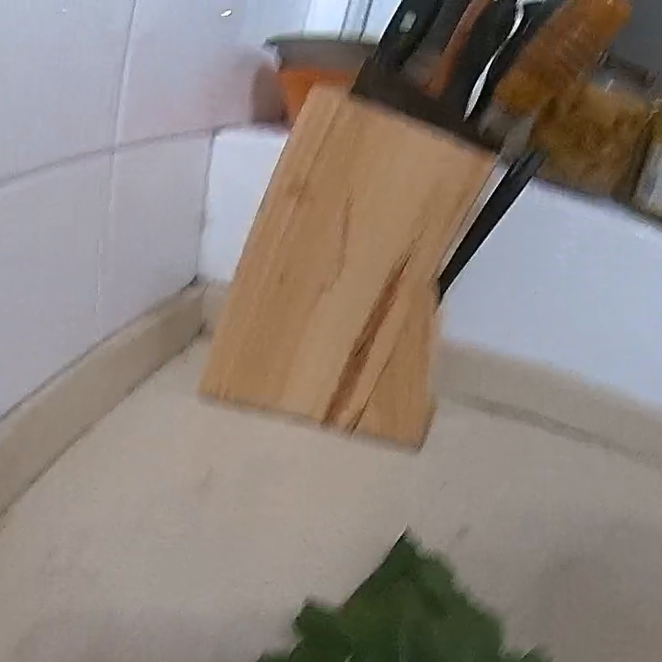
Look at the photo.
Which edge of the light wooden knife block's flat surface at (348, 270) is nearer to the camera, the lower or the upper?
upper
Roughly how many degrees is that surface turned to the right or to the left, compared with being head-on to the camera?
14° left
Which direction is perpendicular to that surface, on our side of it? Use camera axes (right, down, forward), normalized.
x=-0.25, y=0.35, z=-0.90
